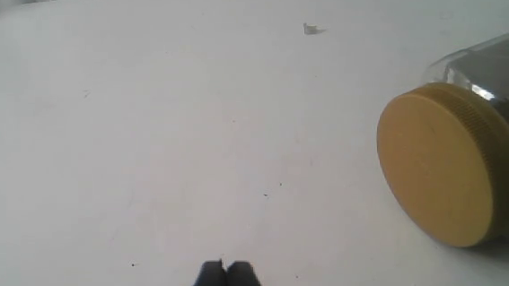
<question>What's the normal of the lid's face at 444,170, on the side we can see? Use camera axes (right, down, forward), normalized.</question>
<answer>(-0.90, 0.28, -0.32)</answer>
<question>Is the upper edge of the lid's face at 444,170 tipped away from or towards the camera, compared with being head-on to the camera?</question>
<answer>Towards.</answer>
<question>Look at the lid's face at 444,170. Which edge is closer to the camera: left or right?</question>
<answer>Right.</answer>
